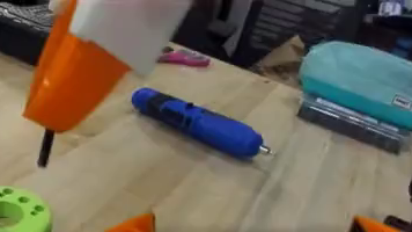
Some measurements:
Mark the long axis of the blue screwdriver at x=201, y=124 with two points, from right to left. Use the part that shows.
x=271, y=154 and x=132, y=95
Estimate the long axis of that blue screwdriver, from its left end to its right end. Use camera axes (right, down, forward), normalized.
x=0.87, y=0.36, z=-0.34
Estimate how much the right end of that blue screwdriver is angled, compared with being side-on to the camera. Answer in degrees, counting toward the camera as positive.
20
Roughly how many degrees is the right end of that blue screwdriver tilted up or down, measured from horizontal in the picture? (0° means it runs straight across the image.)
Down by 23 degrees.
